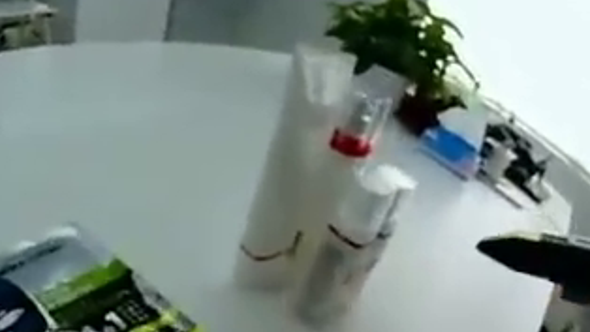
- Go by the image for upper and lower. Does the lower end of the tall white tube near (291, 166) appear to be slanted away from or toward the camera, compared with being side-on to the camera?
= away
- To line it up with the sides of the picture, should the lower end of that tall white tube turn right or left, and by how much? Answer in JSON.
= {"turn": "right", "degrees": 16}
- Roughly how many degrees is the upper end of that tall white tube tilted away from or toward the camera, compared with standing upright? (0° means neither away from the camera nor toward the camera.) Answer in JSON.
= {"direction": "none", "degrees": 0}
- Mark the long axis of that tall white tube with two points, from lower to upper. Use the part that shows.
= (253, 288) and (323, 46)
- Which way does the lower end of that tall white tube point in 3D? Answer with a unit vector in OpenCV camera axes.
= (-0.28, 0.88, 0.38)
